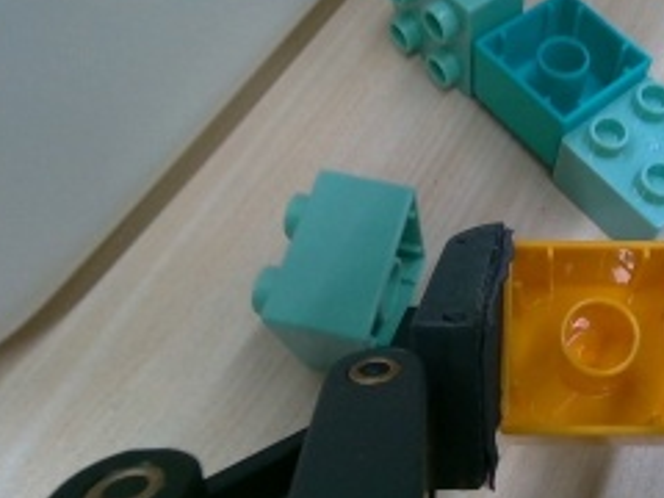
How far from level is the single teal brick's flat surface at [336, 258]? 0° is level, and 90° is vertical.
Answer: 1°
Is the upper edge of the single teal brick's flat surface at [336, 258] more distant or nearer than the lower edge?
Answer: more distant
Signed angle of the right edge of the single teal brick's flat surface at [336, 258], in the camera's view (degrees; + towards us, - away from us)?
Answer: 11
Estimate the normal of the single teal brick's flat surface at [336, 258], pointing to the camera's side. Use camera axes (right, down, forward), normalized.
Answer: x=-0.18, y=-0.42, z=-0.89
